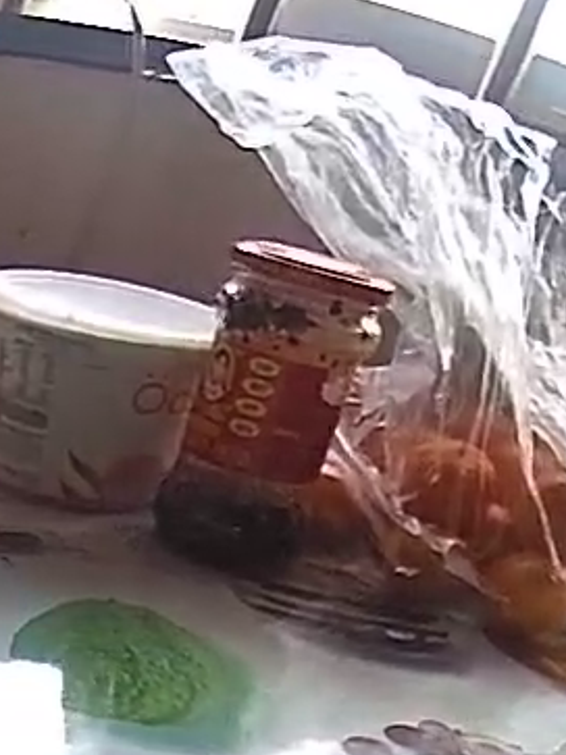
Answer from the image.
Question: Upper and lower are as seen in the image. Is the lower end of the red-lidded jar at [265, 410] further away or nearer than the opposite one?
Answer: further away

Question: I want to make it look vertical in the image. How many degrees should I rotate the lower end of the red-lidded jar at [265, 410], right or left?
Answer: turn it right by 20°

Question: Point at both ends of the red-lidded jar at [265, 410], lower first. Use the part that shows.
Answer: [209, 568] and [324, 254]

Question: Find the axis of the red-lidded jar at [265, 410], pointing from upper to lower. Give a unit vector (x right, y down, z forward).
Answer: [-0.31, 0.93, 0.20]

